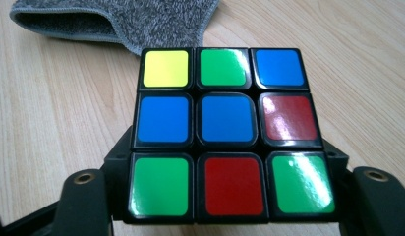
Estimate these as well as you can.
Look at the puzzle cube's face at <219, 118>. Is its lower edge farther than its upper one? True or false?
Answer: false
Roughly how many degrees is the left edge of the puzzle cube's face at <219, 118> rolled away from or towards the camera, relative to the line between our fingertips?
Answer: away from the camera by 1°
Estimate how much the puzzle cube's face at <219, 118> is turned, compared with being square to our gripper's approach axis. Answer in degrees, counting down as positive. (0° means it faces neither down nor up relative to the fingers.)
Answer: -42
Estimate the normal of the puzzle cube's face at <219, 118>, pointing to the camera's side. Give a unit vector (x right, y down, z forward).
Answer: (0.03, -0.41, -0.91)
